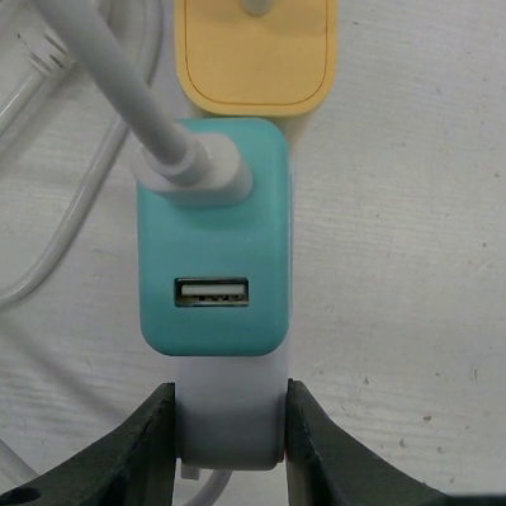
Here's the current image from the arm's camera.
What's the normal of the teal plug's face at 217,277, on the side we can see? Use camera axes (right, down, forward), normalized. (0.03, 0.09, -1.00)
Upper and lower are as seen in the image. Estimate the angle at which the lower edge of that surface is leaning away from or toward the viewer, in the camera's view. 8° away
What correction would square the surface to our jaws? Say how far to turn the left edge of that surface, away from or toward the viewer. turn it 2° away from the viewer
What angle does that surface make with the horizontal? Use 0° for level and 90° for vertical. 9°
